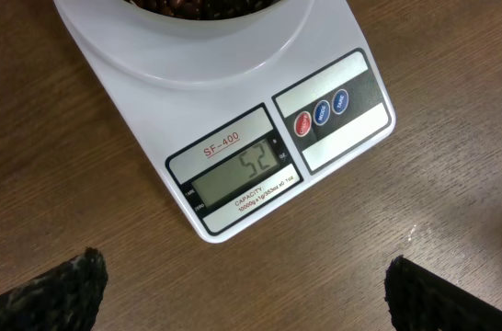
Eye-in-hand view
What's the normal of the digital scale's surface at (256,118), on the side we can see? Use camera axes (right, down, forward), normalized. [0.22, 0.12, -0.97]
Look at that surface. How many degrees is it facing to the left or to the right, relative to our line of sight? 14° right
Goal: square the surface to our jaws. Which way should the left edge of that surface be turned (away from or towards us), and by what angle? Turn it 13° away from us
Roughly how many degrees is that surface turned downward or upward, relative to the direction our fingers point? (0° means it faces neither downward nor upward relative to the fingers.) 19° up
